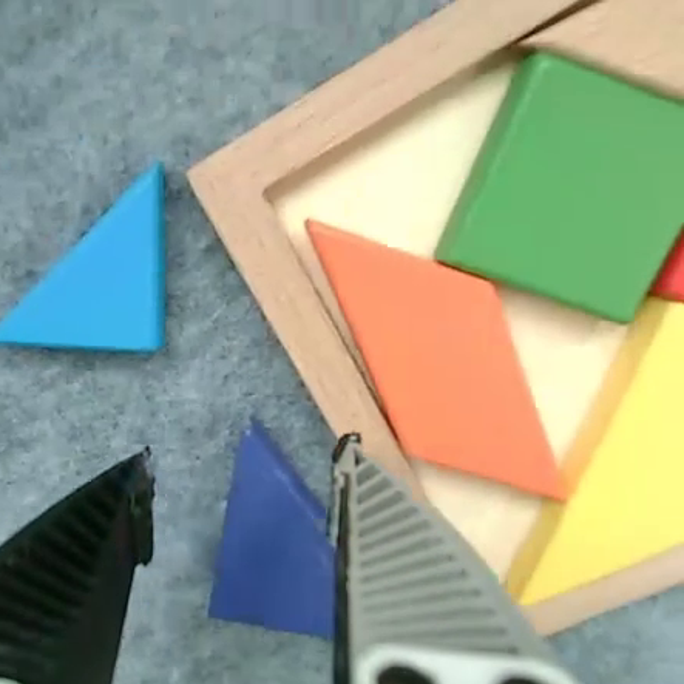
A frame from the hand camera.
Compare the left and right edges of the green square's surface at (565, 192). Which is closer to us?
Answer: left
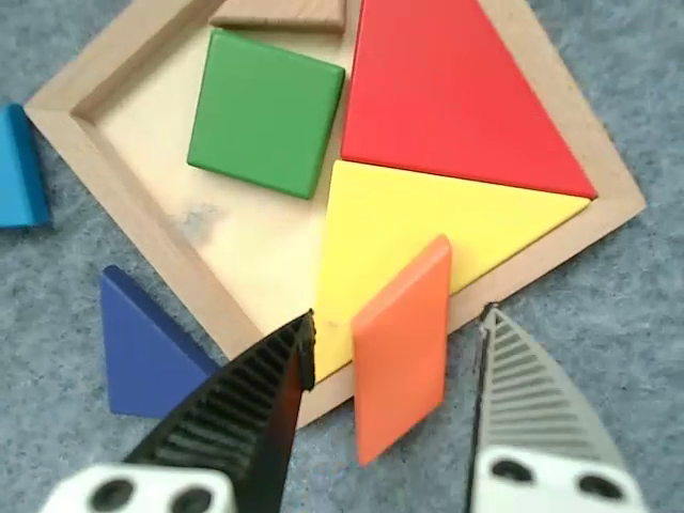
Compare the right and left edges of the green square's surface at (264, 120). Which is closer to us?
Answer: right
